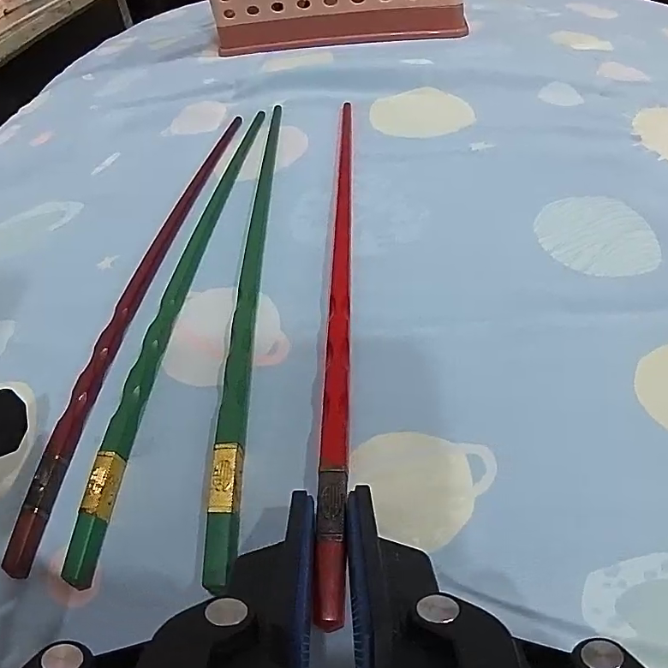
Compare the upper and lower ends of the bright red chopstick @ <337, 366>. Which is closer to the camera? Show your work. Ends: lower <327, 630>; upper <346, 103>
Axis, upper to lower (right, down, forward): x=-0.03, y=0.76, z=-0.65
Result: the lower end
